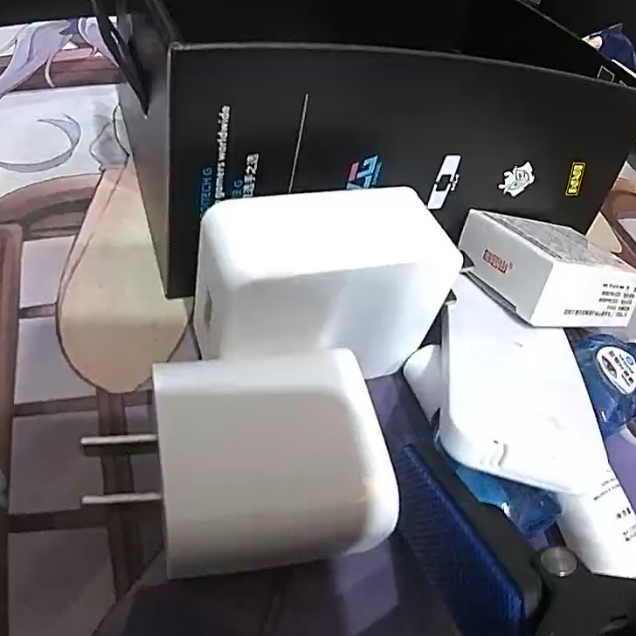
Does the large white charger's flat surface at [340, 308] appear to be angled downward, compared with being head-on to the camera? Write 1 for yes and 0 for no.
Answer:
1
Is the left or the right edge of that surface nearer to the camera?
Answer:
the left edge
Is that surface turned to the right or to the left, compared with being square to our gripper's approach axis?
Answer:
right
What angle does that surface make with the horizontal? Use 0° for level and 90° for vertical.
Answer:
87°
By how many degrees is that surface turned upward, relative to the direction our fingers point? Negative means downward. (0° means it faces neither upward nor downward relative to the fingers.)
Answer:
-29
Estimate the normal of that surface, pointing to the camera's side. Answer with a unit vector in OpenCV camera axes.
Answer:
(0.35, 0.72, -0.60)
